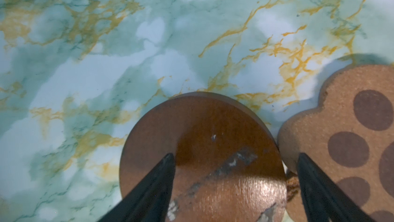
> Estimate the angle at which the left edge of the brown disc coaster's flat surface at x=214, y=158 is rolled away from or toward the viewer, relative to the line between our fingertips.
4° away from the viewer
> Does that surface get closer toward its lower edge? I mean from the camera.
no
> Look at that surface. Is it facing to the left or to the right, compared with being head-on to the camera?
to the left
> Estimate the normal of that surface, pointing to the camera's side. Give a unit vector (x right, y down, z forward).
(-0.29, 0.28, -0.92)
